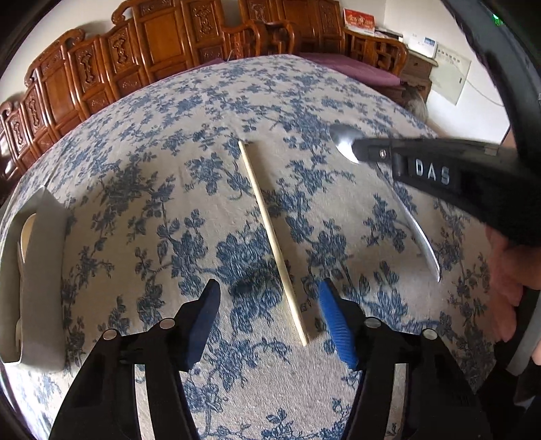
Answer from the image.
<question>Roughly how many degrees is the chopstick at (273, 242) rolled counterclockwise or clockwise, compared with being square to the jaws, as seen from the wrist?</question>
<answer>22 deg CCW</answer>
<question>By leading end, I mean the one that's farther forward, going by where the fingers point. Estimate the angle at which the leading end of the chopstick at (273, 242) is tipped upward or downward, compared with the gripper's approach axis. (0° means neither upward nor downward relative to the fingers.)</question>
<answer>44 deg up</answer>
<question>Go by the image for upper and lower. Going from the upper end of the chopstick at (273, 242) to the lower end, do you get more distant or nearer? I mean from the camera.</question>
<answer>Nearer</answer>
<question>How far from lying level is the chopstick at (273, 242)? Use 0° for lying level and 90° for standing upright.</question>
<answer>1 deg</answer>
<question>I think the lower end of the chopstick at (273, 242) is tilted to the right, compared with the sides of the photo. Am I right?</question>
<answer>Yes</answer>
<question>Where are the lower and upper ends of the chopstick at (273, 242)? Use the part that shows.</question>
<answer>(306, 345) and (240, 139)</answer>
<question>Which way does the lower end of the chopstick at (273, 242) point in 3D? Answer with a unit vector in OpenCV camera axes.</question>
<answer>[0.27, 0.80, -0.53]</answer>
